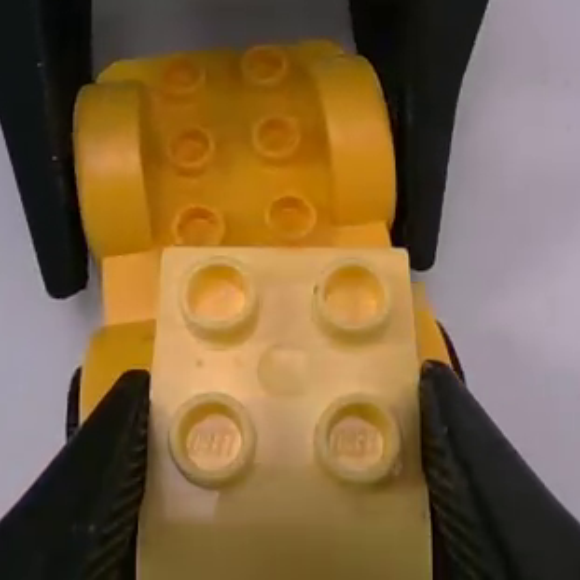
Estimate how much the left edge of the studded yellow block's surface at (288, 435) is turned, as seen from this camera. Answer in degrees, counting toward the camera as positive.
3
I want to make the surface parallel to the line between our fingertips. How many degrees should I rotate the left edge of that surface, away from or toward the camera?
turn it 3 degrees away from the camera
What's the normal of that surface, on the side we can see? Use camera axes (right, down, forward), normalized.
[0.05, -0.27, -0.96]
